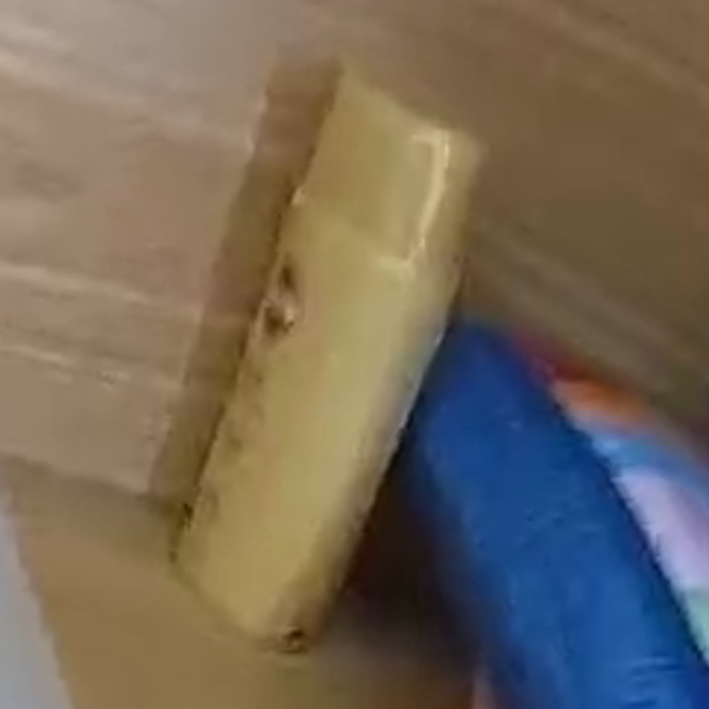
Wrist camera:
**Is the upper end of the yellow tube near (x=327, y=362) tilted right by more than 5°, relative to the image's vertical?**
Yes.

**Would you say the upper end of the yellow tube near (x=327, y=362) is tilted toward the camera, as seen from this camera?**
Yes.

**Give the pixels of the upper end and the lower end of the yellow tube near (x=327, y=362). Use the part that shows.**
(x=409, y=92) and (x=232, y=632)

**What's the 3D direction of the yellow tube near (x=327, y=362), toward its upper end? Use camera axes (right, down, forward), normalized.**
[0.35, -0.90, -0.26]

